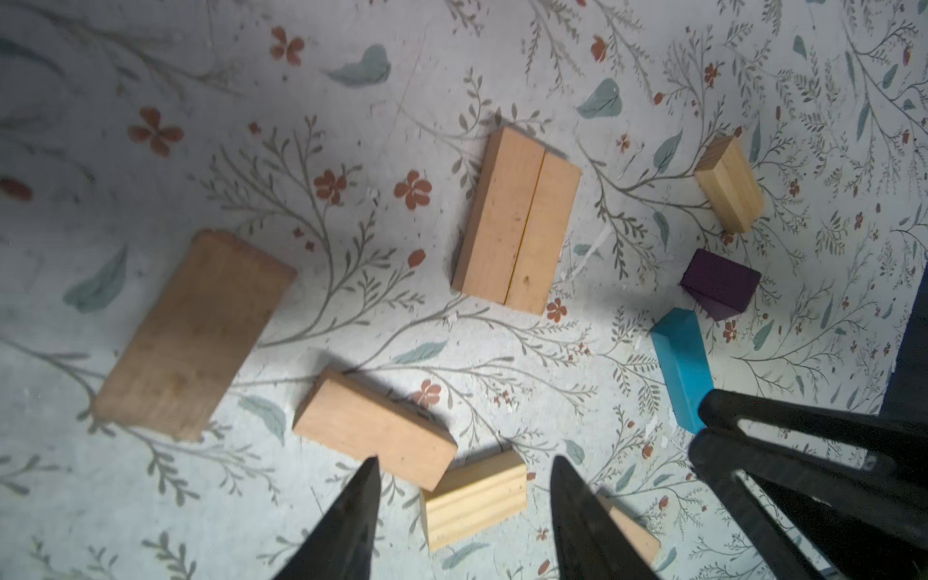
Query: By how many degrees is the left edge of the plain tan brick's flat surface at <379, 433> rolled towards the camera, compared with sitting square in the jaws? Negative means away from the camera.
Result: 22
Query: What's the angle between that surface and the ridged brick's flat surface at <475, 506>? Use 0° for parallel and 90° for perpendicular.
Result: 1°
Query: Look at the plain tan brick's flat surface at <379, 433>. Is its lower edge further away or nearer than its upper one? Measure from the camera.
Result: Further away
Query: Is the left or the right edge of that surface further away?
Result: Right
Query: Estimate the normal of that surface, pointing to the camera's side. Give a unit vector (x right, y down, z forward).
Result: x=0.39, y=0.15, z=-0.91
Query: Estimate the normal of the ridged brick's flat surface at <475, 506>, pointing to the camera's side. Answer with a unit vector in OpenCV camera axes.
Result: x=0.38, y=0.15, z=-0.91
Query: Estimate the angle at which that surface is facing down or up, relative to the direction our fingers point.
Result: 17° up
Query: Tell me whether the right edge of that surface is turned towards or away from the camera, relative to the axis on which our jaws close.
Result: Away
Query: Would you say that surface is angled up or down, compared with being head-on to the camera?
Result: Down
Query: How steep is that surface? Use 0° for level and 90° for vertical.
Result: 1°
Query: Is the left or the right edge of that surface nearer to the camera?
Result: Left
